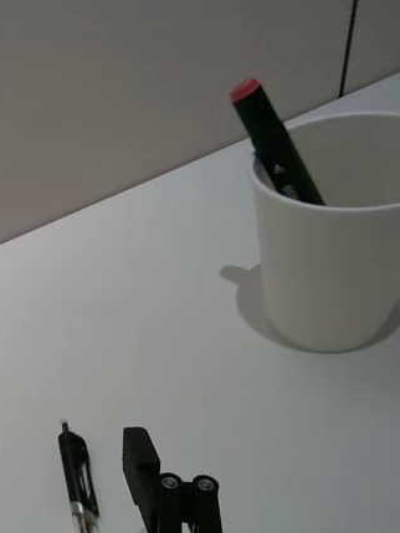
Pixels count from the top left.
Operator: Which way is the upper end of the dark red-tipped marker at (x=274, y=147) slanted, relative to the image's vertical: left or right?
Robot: left
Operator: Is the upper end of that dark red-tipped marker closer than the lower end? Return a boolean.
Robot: true
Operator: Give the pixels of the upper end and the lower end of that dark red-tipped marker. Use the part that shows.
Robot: (x=238, y=84) and (x=310, y=210)
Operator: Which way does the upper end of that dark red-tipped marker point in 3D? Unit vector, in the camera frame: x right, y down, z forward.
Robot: [-0.48, -0.78, -0.40]
